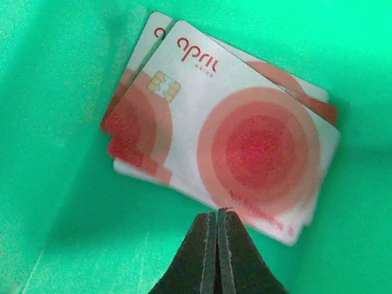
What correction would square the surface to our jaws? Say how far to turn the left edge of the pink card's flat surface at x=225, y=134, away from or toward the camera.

turn it away from the camera by 12 degrees

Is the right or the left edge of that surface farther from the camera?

the right edge

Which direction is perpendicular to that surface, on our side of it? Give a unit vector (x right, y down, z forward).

x=0.14, y=0.03, z=-0.99

